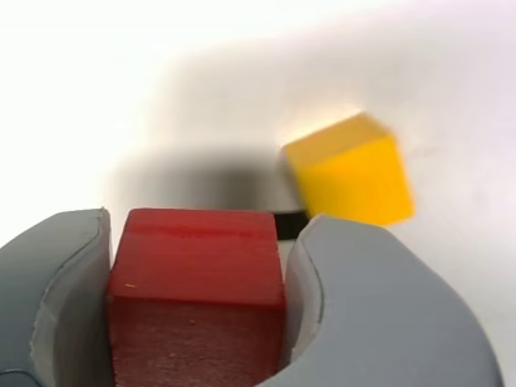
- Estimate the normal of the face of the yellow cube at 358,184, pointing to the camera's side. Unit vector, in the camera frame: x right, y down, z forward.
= [0.09, 0.34, -0.94]
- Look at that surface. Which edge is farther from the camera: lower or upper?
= lower
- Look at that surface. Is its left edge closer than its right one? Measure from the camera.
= yep
